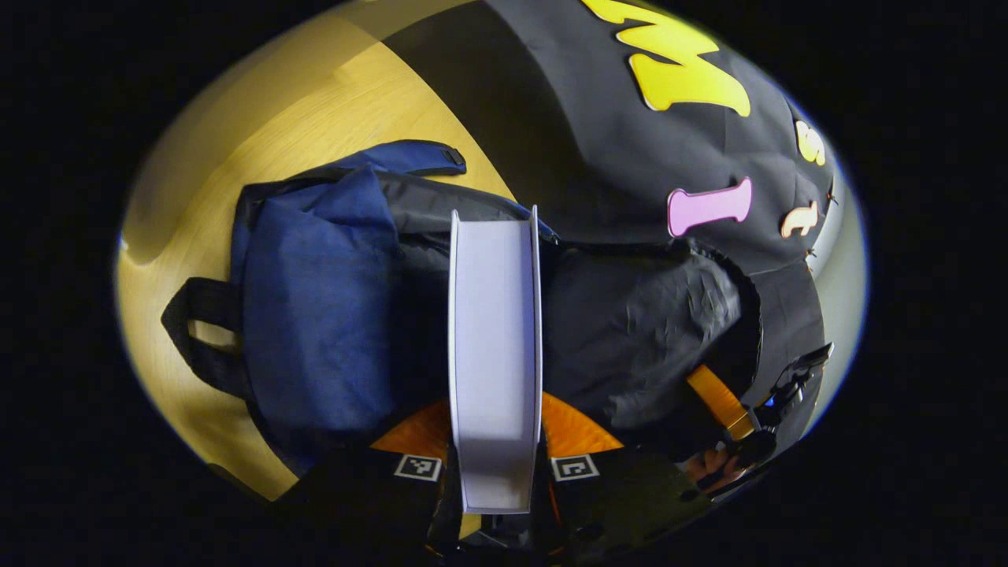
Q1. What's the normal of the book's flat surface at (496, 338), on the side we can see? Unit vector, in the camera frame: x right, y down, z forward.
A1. [0.02, -0.21, -0.98]

